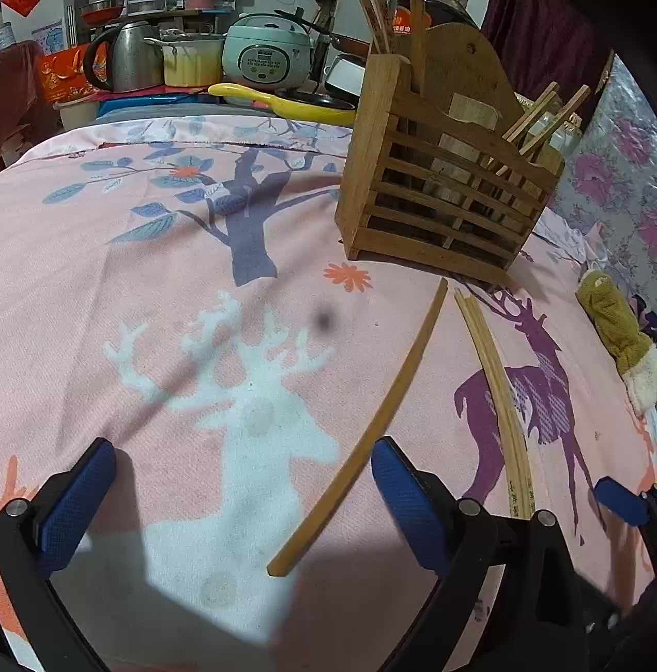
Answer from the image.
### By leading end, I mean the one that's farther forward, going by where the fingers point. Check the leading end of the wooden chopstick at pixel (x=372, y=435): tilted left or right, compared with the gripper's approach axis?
right

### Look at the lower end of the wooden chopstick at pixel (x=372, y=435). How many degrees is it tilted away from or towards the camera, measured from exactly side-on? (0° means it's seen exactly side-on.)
towards by 43 degrees

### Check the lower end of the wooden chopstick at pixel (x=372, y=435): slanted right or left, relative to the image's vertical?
left

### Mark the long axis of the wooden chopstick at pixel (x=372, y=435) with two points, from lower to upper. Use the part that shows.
(x=271, y=576) and (x=446, y=279)

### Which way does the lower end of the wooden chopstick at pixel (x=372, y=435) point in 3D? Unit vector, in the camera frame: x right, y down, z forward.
x=-0.48, y=0.57, z=-0.66

